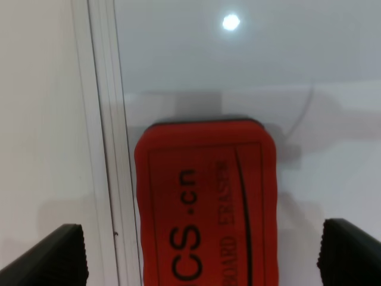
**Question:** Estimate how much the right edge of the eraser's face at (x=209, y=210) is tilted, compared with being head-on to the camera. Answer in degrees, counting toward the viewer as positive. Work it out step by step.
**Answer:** Normal (right, down, forward): x=0.02, y=0.17, z=-0.98
Result: -4

